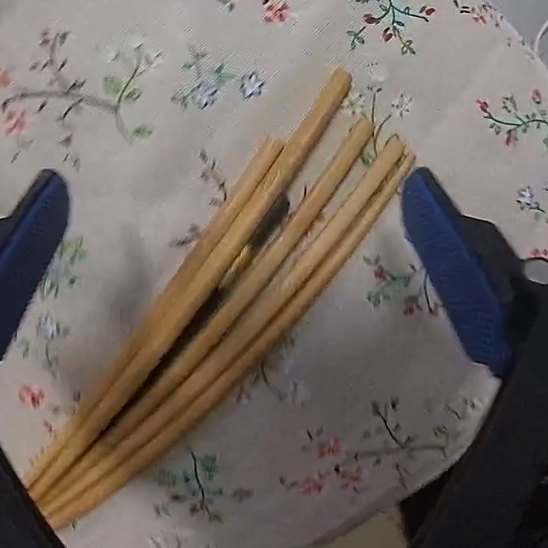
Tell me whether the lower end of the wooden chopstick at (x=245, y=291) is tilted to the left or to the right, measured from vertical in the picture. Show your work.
Ends: lower (x=106, y=444); upper (x=369, y=120)
Result: Left.
